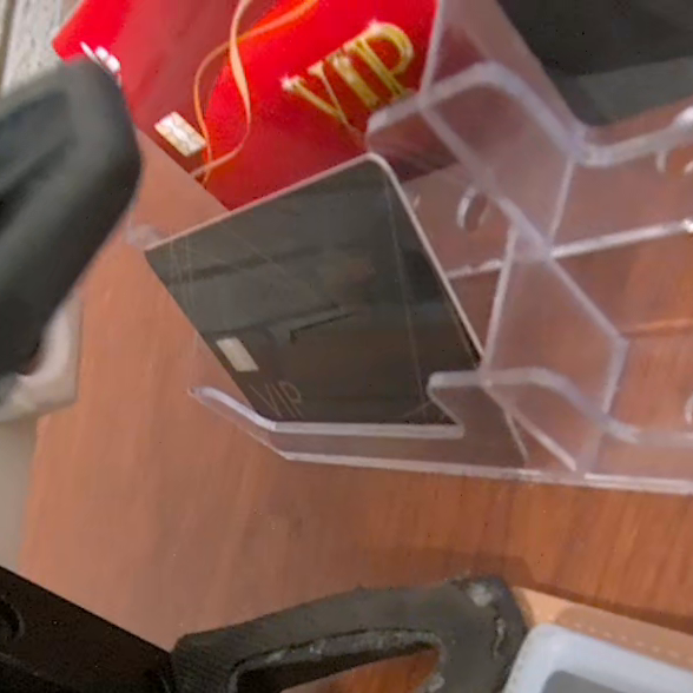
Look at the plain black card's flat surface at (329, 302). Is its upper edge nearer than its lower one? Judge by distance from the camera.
yes

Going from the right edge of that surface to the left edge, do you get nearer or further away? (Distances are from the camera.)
further away

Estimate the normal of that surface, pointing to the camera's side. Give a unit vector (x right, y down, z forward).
x=-0.60, y=0.63, z=-0.49

